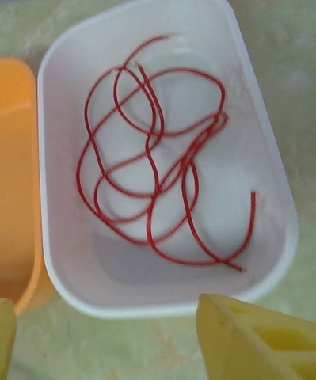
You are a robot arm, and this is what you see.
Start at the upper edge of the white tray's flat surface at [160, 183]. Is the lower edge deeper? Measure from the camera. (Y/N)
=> N
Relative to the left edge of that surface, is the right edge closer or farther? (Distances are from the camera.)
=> Closer.
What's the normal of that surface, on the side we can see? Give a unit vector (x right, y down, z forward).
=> x=-0.20, y=-0.26, z=-0.95
